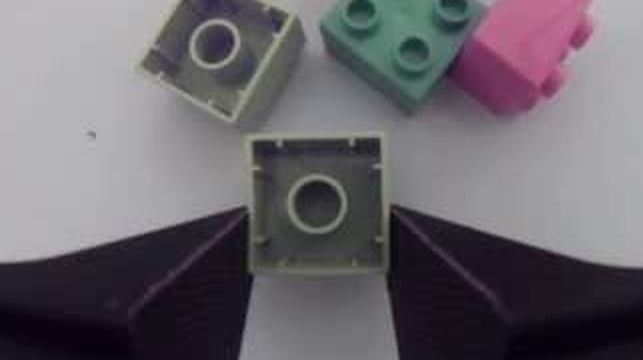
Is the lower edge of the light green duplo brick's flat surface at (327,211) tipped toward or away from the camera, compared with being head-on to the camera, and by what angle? 5° away
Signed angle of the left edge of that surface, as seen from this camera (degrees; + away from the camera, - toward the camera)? 3
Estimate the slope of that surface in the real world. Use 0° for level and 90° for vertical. 5°
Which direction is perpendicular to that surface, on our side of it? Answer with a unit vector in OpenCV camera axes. (-0.07, 0.02, -1.00)
